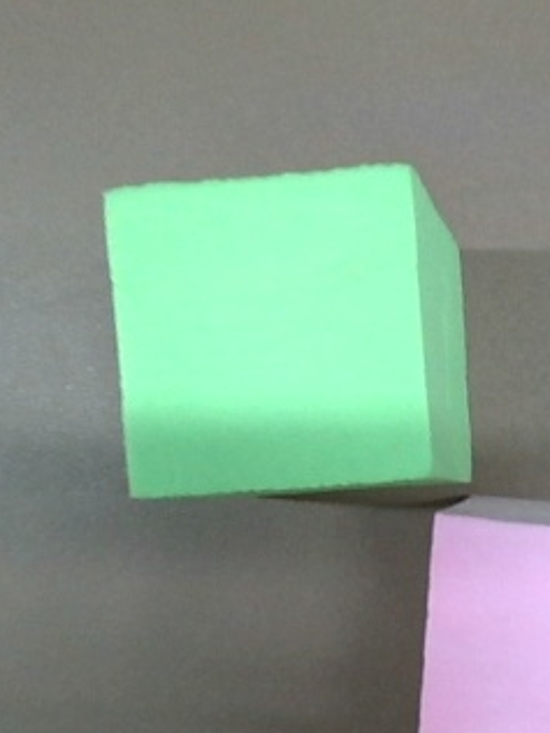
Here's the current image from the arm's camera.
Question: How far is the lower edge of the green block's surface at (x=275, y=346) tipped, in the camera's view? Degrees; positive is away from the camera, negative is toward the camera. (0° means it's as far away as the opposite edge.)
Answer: -7

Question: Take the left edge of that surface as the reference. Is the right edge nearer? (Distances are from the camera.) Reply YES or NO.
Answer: YES

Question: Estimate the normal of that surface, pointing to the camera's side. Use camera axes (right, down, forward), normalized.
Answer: (-0.32, -0.10, -0.94)

